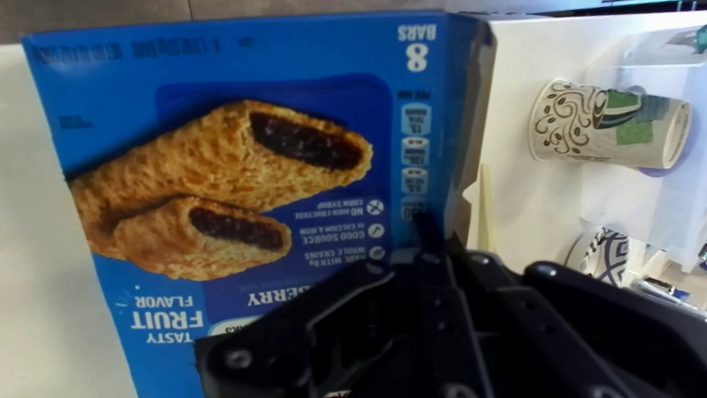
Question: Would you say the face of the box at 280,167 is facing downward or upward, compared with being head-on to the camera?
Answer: down

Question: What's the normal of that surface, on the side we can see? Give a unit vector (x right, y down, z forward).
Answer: [0.02, 0.32, -0.95]

